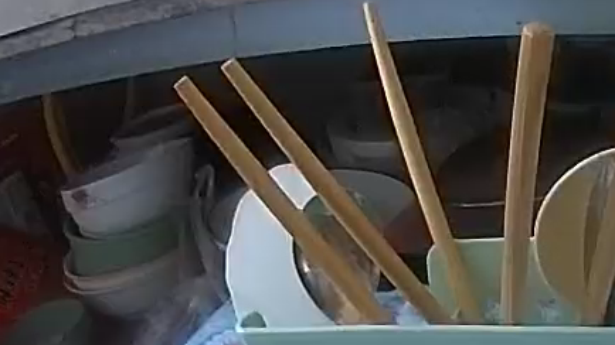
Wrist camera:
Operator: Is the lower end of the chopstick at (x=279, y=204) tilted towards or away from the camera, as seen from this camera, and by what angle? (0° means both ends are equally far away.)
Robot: 18 degrees away
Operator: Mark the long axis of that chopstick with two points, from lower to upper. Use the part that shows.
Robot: (x=387, y=326) and (x=178, y=79)
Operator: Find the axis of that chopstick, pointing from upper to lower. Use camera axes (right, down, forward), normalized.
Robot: (0.62, 0.73, 0.29)
